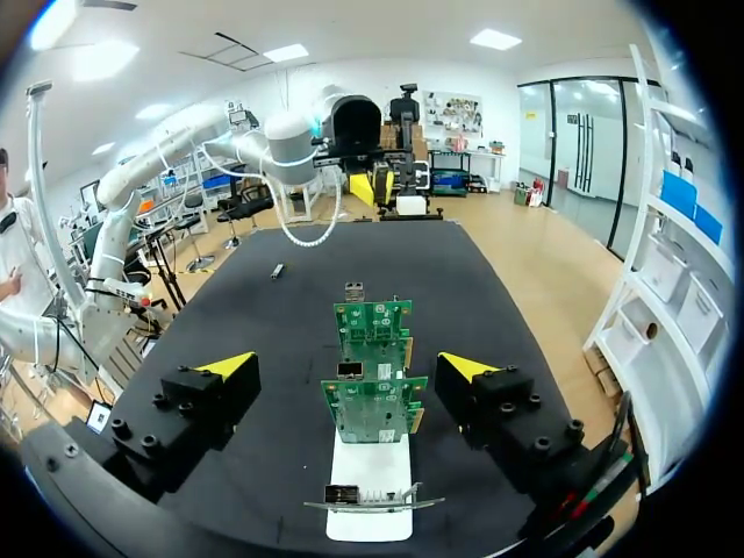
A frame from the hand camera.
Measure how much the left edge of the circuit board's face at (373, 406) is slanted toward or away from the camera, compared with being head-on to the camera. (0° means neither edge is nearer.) 2 deg toward.
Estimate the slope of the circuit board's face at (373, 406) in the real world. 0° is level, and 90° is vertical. 89 deg.
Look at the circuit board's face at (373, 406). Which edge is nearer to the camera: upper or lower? Upper.
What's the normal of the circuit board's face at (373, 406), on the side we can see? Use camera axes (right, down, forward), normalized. [0.02, 0.54, -0.84]
